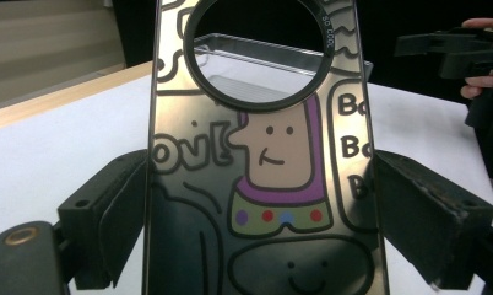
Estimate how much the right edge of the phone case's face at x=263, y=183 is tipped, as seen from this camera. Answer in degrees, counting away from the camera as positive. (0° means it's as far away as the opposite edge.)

6

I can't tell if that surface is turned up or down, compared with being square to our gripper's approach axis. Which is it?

up

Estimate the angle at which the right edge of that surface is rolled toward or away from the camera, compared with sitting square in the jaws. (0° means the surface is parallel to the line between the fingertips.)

0 degrees

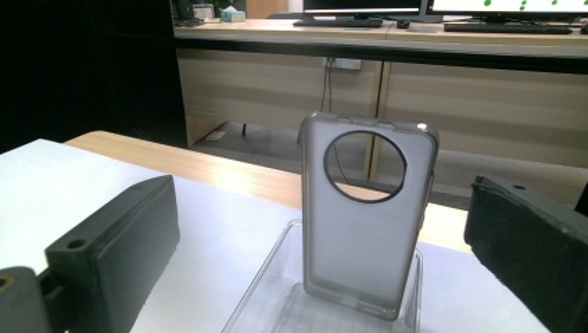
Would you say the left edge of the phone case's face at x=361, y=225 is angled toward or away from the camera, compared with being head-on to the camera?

away

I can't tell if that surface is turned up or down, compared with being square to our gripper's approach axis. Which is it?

down

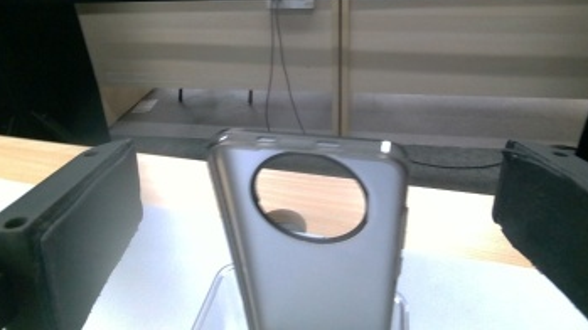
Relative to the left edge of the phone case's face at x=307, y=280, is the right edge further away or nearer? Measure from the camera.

nearer

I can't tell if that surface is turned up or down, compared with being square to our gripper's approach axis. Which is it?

down

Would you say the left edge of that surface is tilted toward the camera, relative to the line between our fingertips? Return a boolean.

false

